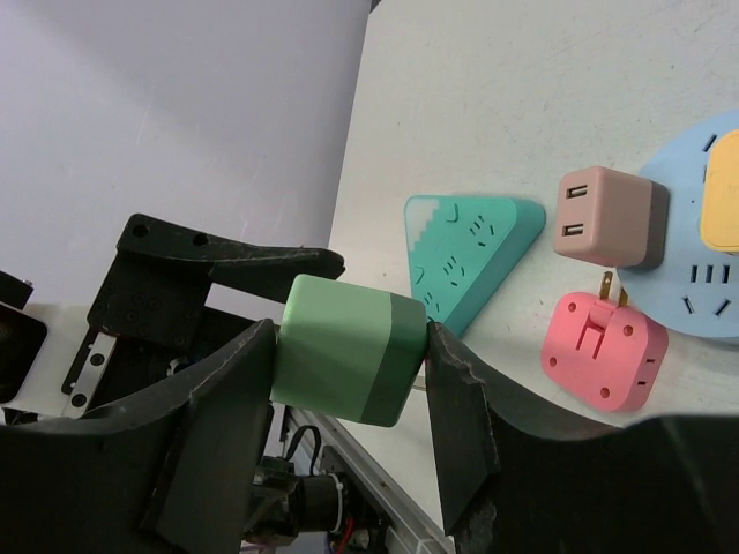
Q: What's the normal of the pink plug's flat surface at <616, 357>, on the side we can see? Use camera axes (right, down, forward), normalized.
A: (-0.91, -0.17, -0.39)
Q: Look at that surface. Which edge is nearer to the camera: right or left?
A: The right edge.
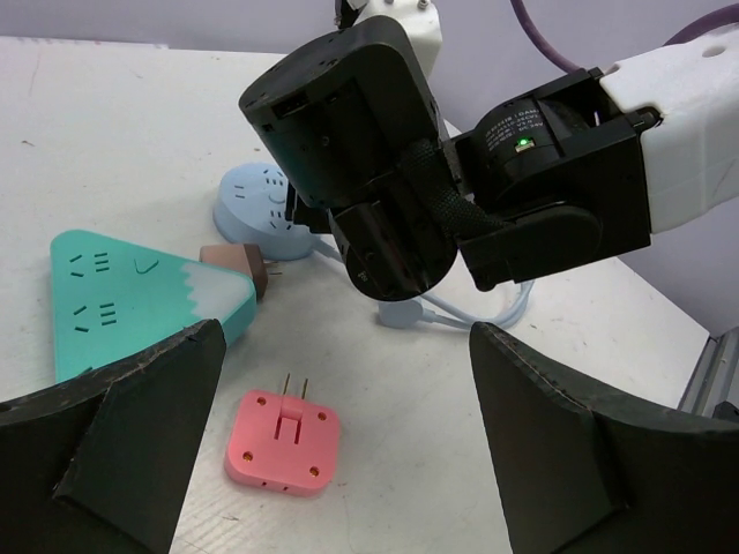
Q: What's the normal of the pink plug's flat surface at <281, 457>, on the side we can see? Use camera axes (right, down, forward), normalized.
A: (0.37, -0.66, -0.66)
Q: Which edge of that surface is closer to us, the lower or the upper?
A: The lower edge.
